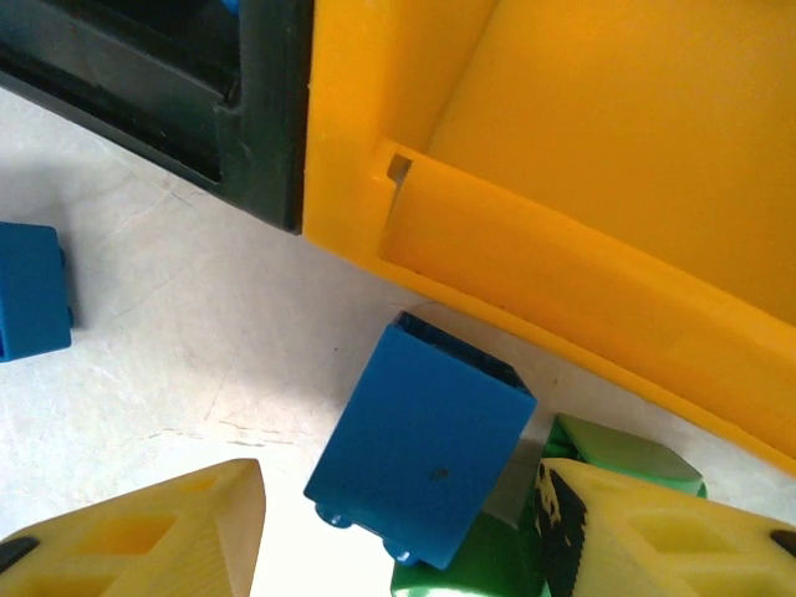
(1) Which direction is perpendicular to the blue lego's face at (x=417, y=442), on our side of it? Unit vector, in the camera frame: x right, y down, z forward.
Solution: [-0.07, 0.07, -1.00]
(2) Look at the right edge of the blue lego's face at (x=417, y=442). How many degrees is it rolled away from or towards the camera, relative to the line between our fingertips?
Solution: Towards the camera by 4°.
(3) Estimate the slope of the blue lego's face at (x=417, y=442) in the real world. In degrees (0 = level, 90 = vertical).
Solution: 3°.
